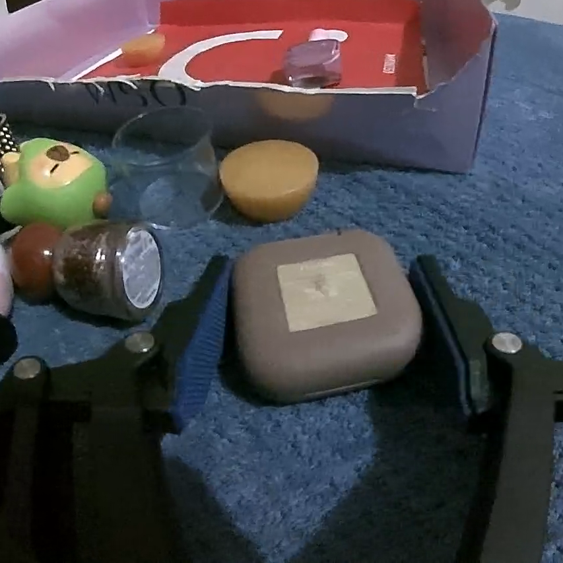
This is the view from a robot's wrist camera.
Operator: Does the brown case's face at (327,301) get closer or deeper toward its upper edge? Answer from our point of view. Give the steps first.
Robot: Normal (right, down, forward): x=-0.09, y=-0.63, z=-0.77
Result: Deeper
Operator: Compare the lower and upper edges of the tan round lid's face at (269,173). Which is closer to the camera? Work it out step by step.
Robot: Normal (right, down, forward): x=-0.11, y=-0.58, z=-0.81
Result: Lower
